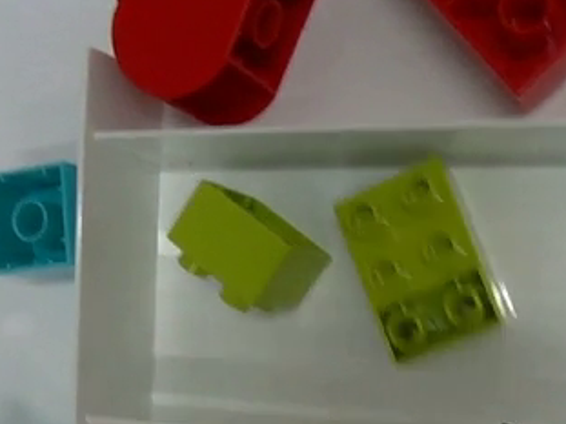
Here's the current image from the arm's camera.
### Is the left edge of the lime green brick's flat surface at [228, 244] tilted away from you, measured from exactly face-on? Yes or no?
yes

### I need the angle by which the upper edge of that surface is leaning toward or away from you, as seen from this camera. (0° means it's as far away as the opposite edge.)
5° away

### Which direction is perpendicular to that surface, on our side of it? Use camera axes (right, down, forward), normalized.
(-0.42, -0.13, -0.90)

